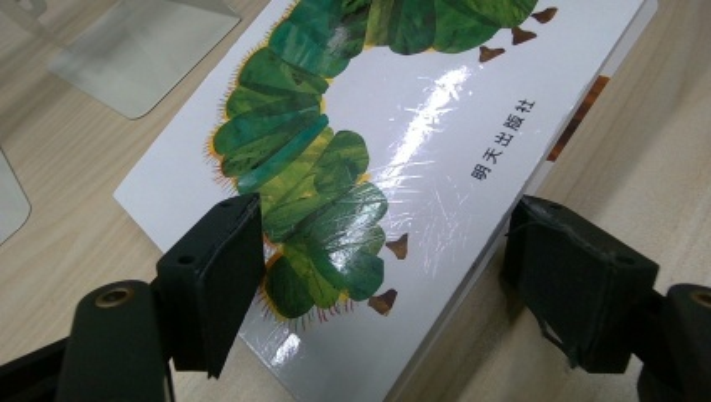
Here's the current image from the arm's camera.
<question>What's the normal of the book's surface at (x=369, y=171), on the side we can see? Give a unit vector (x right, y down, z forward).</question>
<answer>[-0.31, -0.37, -0.87]</answer>
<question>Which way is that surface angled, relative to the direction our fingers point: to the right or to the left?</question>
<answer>To the left.</answer>
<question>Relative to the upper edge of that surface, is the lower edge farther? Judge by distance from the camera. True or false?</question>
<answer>False.</answer>
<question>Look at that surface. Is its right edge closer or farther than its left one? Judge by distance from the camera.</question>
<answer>Closer.</answer>
